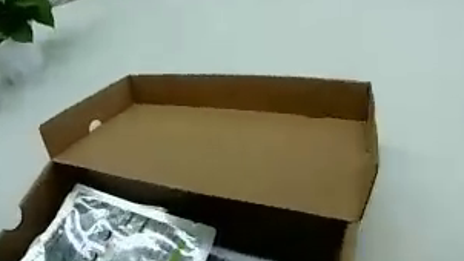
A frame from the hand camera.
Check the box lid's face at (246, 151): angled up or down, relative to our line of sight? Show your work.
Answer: Normal (right, down, forward): x=-0.08, y=-0.90, z=-0.43
Result: up
